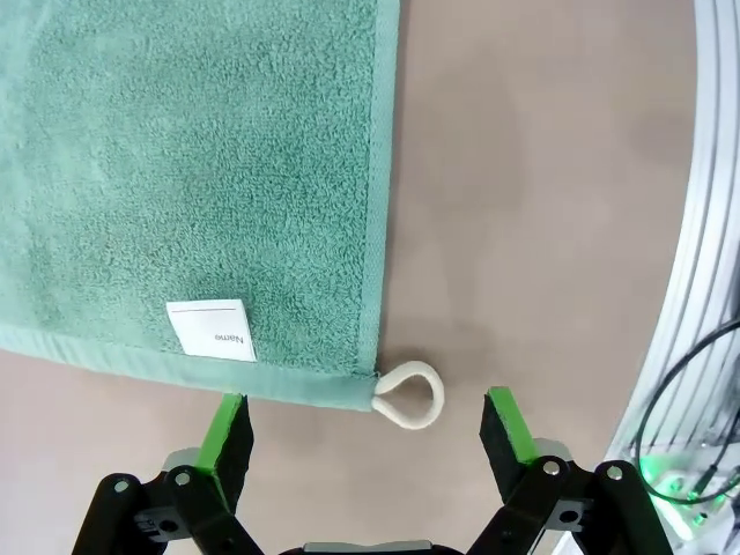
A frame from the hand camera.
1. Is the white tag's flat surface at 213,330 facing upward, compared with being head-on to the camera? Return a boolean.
False
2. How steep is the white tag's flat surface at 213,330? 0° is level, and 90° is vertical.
2°.
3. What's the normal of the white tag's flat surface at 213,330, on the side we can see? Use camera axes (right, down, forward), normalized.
(-0.04, 0.33, -0.94)
